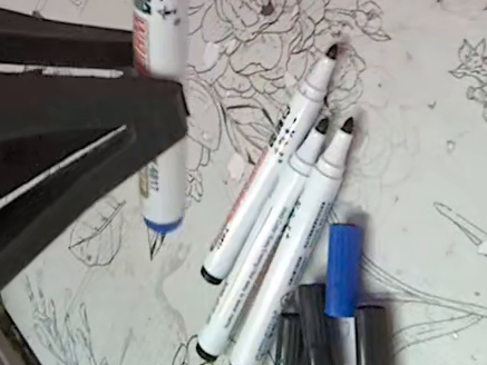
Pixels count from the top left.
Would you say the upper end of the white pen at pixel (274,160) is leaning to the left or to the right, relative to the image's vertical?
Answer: to the right
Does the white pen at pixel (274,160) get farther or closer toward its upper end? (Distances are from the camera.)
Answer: closer
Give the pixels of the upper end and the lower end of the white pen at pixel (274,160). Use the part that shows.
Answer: (337,45) and (207,281)
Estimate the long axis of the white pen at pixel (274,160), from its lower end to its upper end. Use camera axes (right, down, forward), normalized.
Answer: (0.46, -0.78, -0.42)
